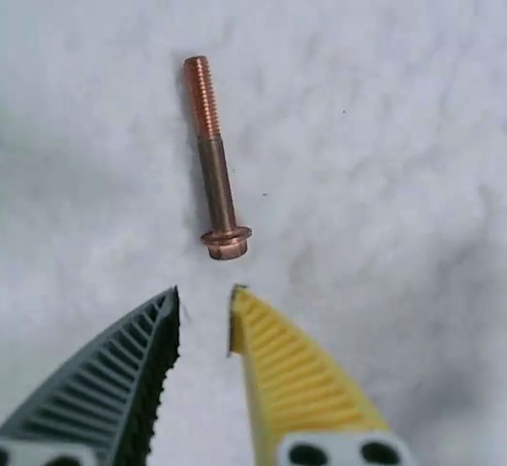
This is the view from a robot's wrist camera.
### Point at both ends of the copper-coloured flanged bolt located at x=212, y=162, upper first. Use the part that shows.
x=192, y=56 and x=231, y=259

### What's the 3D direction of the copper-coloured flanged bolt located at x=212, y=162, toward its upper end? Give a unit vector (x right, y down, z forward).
[-0.17, -0.96, -0.22]

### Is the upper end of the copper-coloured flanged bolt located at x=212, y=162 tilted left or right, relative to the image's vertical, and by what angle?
11 deg left

